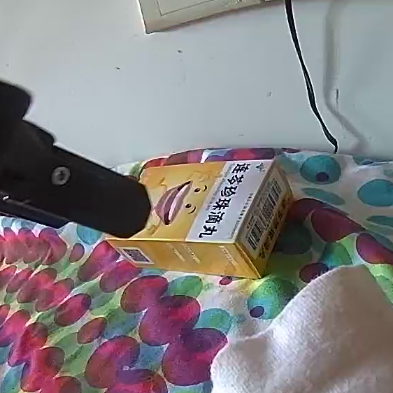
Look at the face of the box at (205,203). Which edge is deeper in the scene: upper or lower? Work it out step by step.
Normal (right, down, forward): x=-0.48, y=-0.64, z=-0.60
Result: upper
